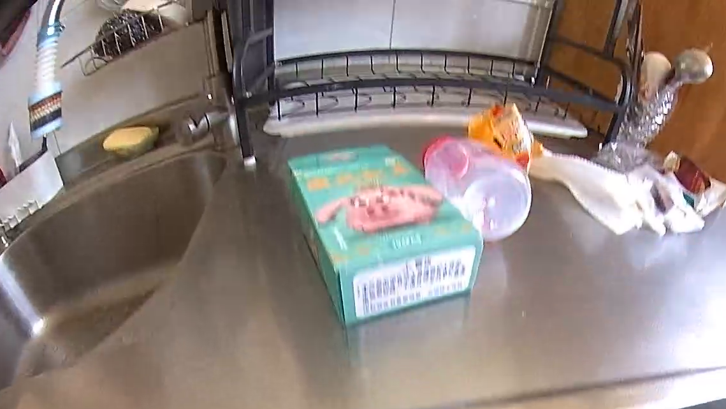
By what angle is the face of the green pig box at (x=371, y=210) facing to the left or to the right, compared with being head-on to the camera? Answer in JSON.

{"direction": "left", "degrees": 3}

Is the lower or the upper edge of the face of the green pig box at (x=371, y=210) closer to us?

lower

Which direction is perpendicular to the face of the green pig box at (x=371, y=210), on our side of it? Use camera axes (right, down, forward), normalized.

[-0.04, -0.86, -0.50]

